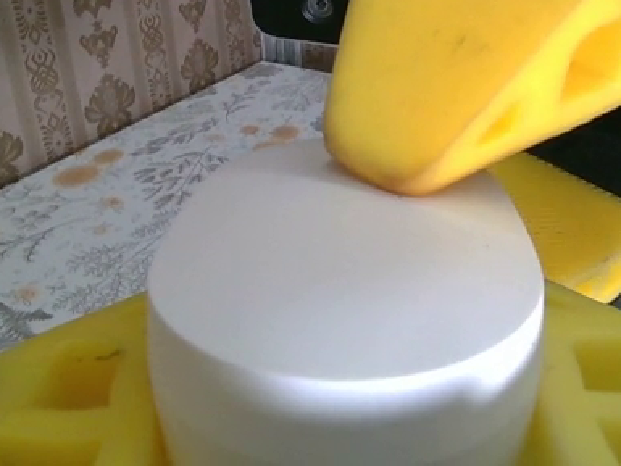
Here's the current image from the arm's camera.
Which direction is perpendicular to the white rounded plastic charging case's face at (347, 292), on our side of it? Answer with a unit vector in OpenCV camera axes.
[0.02, -0.80, -0.60]

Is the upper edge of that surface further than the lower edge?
Yes.

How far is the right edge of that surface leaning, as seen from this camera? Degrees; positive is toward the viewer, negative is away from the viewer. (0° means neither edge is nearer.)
-4

